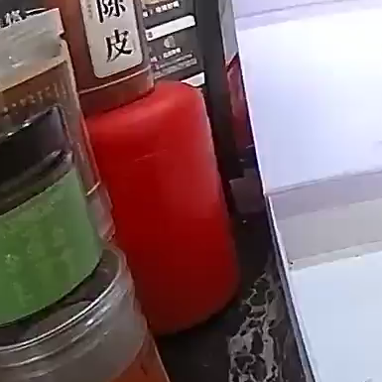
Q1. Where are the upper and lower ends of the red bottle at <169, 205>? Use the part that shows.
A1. <143, 86> and <201, 323>

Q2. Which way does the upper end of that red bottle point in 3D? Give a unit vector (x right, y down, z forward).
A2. (-0.23, -0.92, -0.31)

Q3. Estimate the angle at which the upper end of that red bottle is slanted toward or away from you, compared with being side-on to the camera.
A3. Toward me by 20°

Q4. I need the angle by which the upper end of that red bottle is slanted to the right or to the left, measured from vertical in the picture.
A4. To the left by 14°

